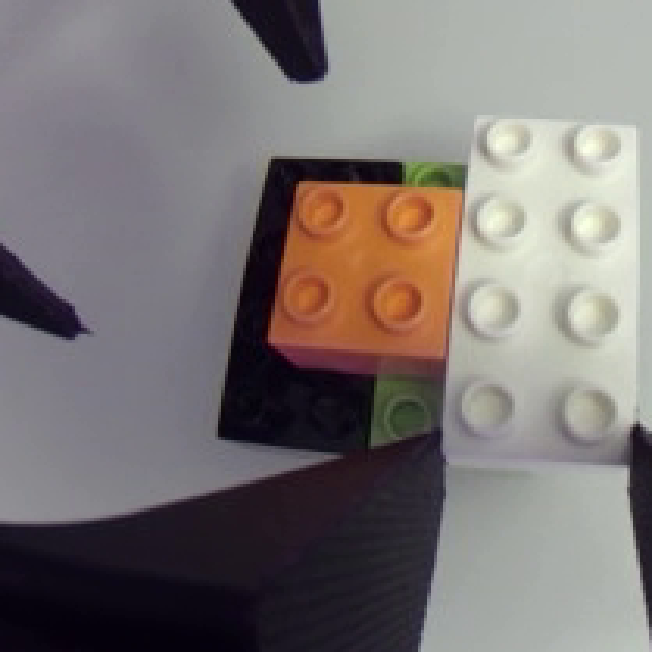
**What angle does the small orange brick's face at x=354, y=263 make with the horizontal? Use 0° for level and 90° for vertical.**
2 degrees.

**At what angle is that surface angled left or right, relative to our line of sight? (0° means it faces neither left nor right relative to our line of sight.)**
14 degrees left.

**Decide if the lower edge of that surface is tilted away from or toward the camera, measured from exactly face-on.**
Toward the camera.

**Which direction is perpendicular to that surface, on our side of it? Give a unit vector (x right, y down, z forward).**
x=-0.26, y=-0.25, z=-0.93

